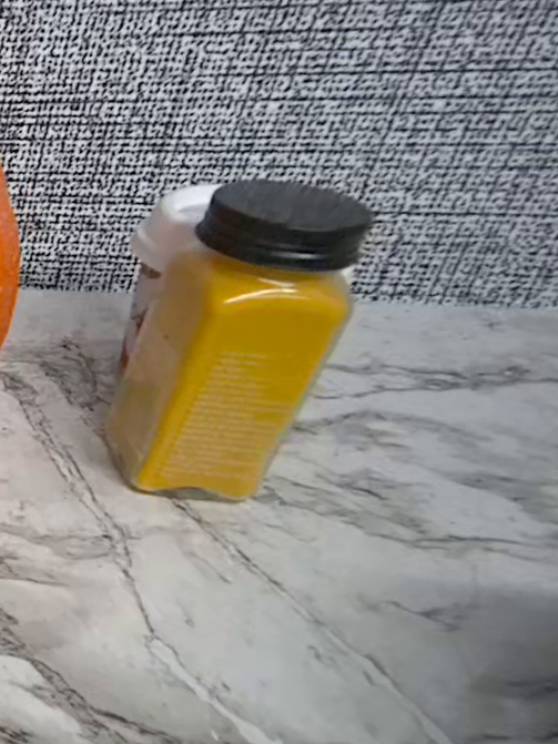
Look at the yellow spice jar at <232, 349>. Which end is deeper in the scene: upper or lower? lower
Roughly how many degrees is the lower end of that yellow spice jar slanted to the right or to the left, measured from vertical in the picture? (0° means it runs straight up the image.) 23 degrees left
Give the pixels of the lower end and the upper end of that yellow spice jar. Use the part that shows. <169, 500> and <301, 183>
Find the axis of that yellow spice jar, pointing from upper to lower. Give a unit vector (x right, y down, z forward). (-0.30, 0.86, 0.41)
